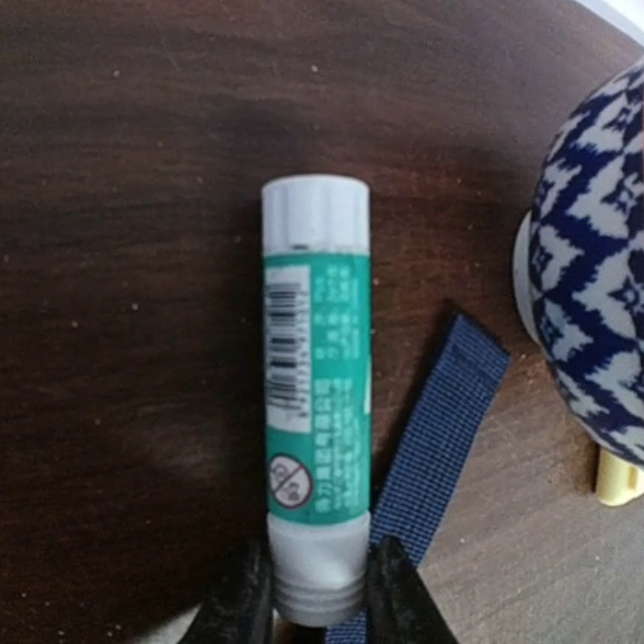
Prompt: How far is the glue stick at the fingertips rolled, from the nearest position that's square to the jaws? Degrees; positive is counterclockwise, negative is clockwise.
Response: 2

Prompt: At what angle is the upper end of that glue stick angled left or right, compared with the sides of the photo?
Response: 1 deg left

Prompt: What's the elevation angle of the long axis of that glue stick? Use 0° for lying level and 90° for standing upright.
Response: 2 deg

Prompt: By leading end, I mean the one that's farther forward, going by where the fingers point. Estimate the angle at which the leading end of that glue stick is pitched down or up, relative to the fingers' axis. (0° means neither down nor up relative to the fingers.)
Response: 67 deg up

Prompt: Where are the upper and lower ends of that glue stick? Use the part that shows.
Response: [312, 175] and [321, 626]

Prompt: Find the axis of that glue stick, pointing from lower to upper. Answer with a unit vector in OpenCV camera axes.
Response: x=-0.02, y=-1.00, z=-0.06

